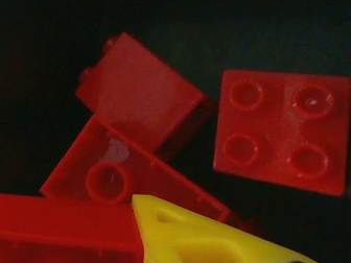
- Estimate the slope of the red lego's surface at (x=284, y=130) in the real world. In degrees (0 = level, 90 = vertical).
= 7 degrees
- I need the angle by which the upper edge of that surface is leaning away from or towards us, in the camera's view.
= Away by 5 degrees
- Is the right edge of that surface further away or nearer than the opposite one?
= Nearer
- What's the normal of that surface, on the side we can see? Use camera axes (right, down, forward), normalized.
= x=-0.39, y=-0.09, z=-0.92
